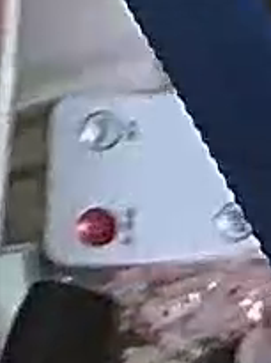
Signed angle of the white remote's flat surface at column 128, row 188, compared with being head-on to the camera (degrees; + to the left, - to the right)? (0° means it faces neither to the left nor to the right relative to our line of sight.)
-12

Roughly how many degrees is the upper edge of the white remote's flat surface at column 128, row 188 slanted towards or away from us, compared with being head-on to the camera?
17° away from us

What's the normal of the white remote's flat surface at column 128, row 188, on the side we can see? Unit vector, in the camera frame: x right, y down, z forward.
[0.20, -0.29, -0.93]

